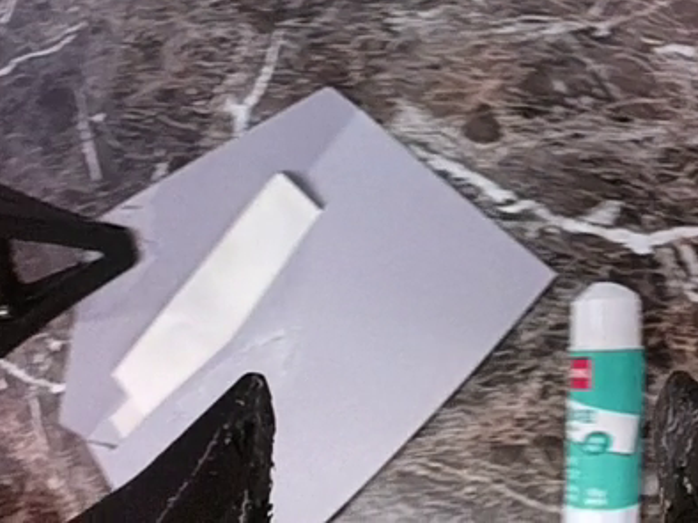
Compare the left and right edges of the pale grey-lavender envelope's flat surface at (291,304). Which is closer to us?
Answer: the right edge
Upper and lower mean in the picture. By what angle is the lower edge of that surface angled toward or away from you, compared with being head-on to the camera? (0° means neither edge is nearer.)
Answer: toward me by 6 degrees
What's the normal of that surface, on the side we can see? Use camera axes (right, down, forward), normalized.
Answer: (-0.49, -0.15, -0.86)
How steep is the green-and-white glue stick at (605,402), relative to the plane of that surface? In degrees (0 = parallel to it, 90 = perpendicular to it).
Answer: 2 degrees
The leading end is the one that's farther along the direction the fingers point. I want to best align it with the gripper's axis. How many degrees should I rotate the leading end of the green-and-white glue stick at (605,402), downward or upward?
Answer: turn it downward by 39 degrees
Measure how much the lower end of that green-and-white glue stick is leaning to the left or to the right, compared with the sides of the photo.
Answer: to the left by 1 degree
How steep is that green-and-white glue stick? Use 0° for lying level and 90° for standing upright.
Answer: 2 degrees
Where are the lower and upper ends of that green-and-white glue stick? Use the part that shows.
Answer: (601,522) and (604,282)
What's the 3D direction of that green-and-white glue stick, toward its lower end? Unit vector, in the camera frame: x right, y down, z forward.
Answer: (-0.09, 0.98, -0.16)
